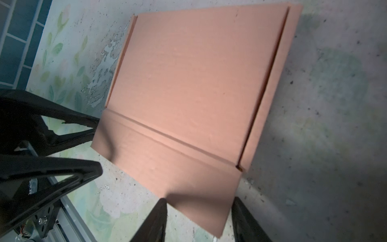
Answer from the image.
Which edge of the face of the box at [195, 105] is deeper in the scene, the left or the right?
left

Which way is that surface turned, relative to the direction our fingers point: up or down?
up

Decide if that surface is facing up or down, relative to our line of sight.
up

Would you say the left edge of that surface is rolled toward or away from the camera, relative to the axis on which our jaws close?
away

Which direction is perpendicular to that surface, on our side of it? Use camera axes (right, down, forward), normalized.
(-0.42, -0.20, -0.88)

